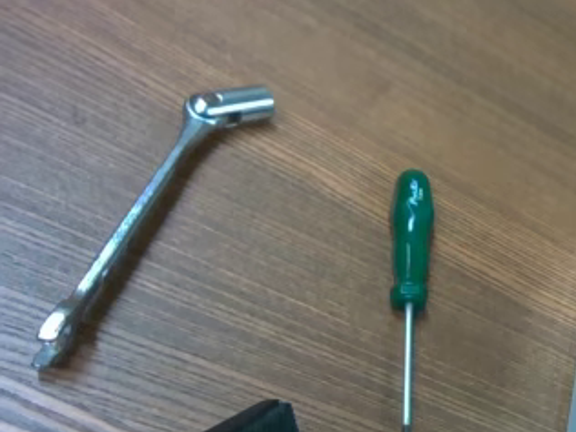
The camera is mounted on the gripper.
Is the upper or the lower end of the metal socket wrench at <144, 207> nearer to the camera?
lower
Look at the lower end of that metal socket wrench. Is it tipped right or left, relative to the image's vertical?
left
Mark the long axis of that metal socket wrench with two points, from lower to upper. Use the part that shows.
<32, 366> and <238, 70>
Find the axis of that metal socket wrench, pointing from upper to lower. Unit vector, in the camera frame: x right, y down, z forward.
x=-0.29, y=0.72, z=-0.64
